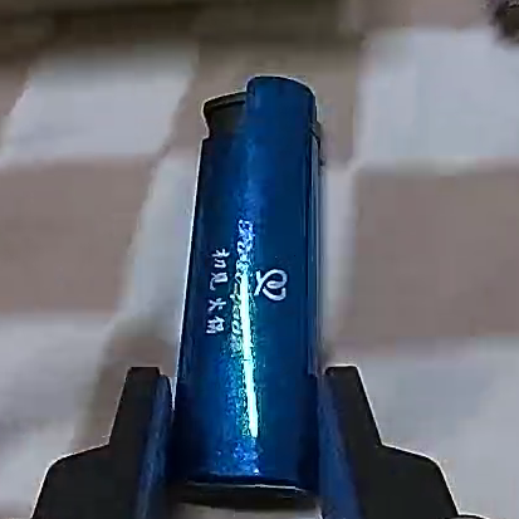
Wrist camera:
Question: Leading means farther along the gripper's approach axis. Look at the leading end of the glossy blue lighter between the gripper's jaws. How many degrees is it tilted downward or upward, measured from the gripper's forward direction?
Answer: Upward by 40 degrees

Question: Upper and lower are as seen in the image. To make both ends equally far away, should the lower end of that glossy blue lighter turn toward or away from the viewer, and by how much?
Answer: Turn it away from the viewer by 30 degrees

